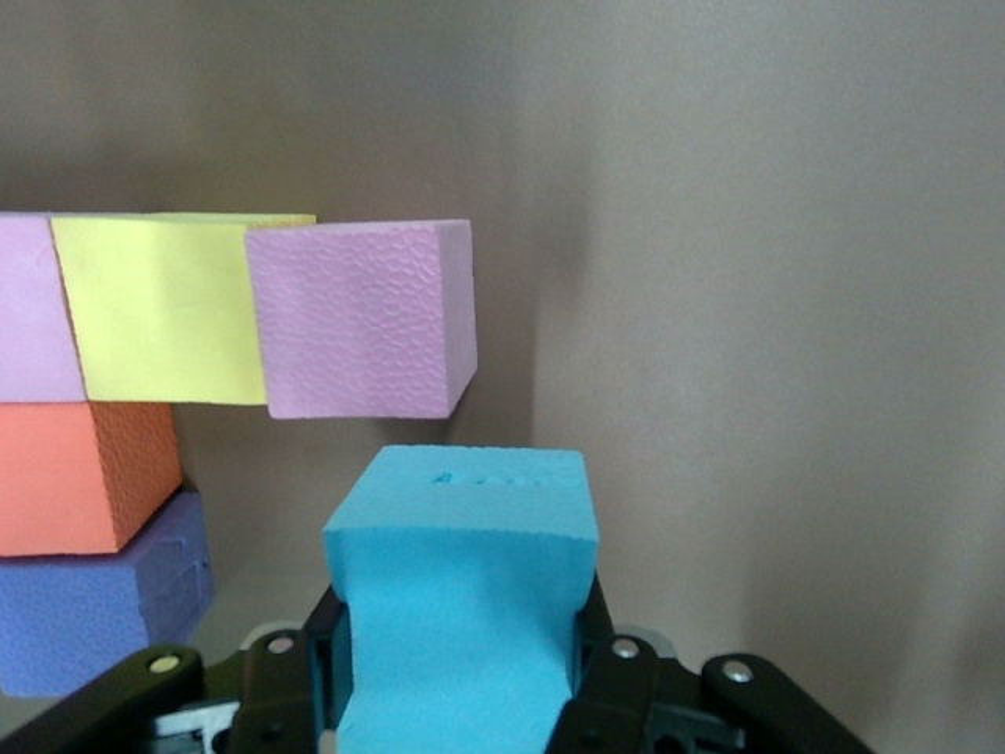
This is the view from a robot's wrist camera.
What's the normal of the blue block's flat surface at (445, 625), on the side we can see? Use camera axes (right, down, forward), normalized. (-0.04, 0.20, -0.98)
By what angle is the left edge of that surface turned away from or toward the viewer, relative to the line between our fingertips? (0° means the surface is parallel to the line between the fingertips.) 2 degrees away
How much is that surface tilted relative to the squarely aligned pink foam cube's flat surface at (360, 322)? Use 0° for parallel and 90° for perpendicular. 5 degrees
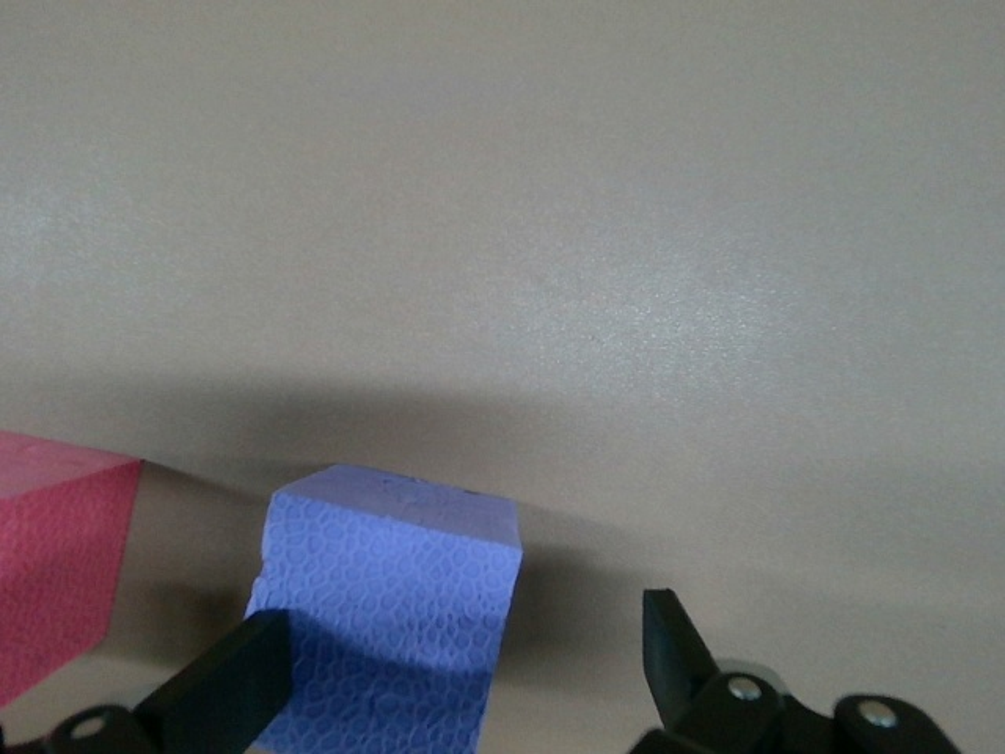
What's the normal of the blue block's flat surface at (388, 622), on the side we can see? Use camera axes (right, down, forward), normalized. (-0.04, -0.08, -1.00)
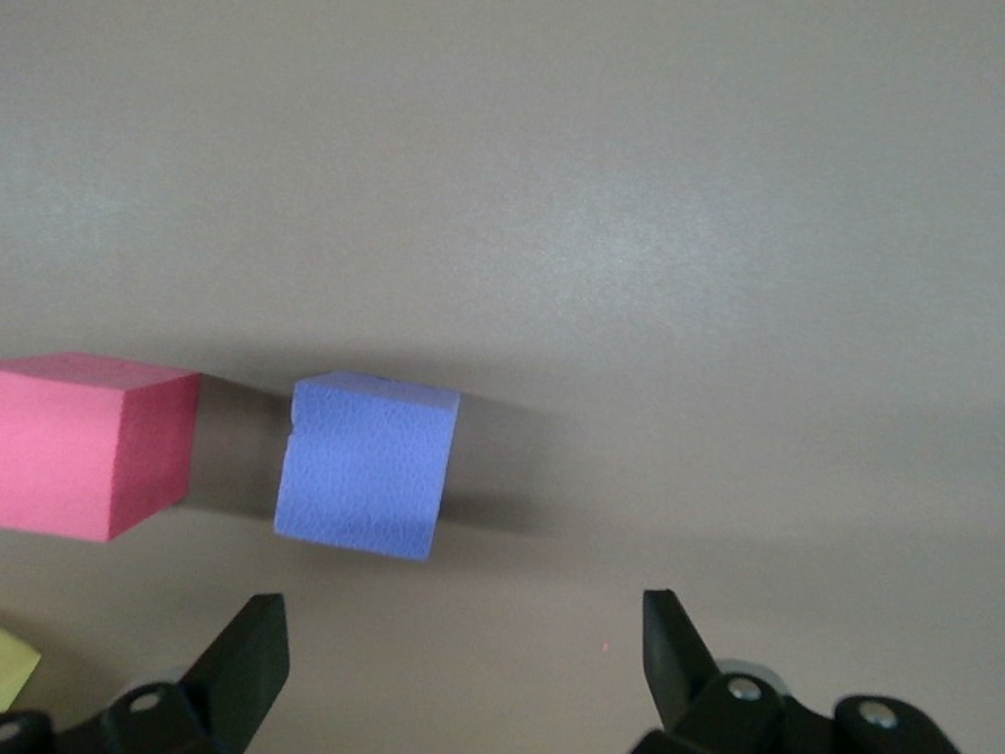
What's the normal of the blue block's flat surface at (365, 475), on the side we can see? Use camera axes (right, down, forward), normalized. (-0.05, 0.04, -1.00)
